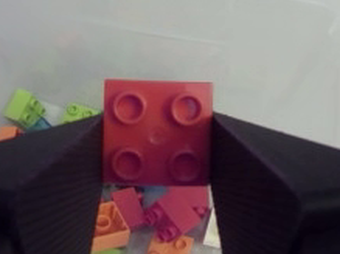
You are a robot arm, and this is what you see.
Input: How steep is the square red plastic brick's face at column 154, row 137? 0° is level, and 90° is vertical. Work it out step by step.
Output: Normal (right, down, forward): x=0.04, y=0.17, z=-0.98
Up: x=-0.05, y=-0.38, z=-0.92
Result: 33°
